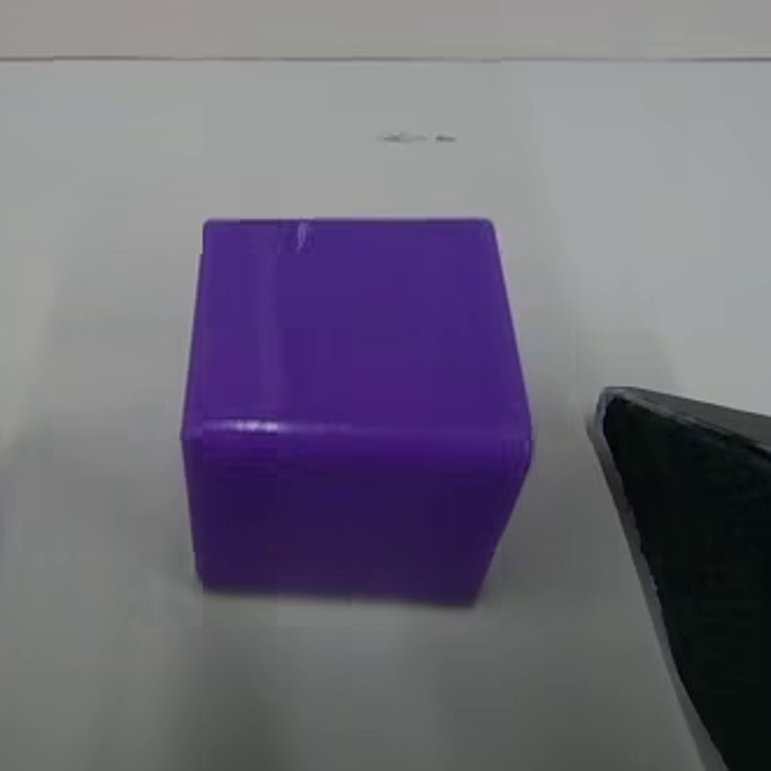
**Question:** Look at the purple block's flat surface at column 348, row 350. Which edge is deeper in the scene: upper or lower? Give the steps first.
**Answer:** Normal (right, down, forward): (0.12, -0.60, -0.79)
Result: upper

